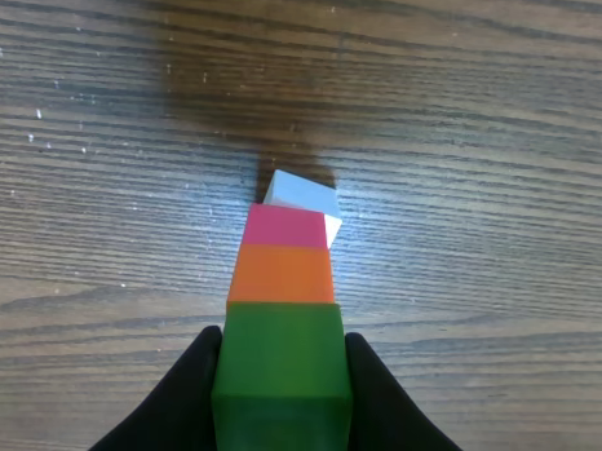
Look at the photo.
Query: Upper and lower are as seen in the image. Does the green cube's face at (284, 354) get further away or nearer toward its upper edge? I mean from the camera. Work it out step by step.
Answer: Normal (right, down, forward): [0.05, -0.79, -0.61]
Result: Further away
